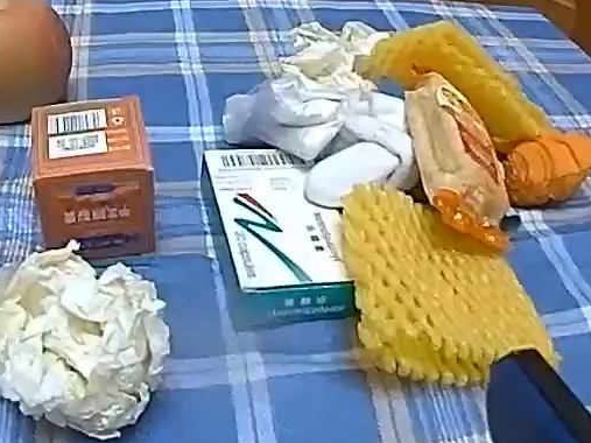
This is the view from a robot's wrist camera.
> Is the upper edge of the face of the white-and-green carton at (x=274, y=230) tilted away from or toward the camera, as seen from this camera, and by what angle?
Away by 51 degrees.
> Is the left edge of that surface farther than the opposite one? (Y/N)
N
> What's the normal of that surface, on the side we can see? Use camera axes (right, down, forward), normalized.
[0.14, -0.77, -0.62]
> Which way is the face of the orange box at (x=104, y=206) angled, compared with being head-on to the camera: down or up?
Down.
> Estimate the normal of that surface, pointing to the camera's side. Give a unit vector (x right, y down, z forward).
[0.29, 0.68, -0.68]
